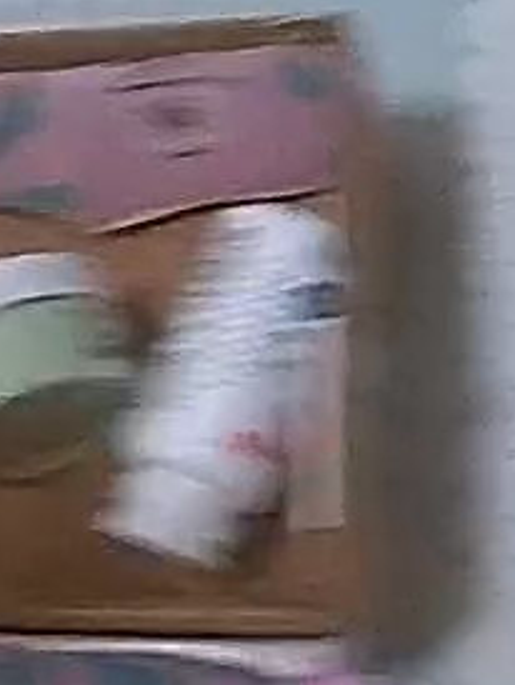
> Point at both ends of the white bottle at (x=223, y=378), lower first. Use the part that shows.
(x=162, y=556) and (x=286, y=199)
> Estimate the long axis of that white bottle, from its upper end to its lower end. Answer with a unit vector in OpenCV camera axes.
(-0.33, 0.93, -0.17)
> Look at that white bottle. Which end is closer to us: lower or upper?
the lower end
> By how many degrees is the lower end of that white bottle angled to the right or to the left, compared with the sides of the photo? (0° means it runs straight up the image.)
to the left by 19 degrees
